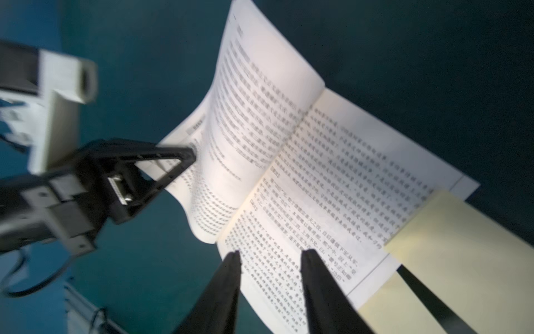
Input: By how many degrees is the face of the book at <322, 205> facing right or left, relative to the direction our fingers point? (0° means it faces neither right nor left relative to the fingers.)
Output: 28 degrees left
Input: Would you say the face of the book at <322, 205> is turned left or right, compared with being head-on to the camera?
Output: left
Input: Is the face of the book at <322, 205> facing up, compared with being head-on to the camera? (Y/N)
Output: N
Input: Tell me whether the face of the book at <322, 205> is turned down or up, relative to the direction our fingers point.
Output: up
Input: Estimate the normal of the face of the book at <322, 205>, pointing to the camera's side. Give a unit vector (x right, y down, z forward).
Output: (-0.44, 0.08, -0.89)
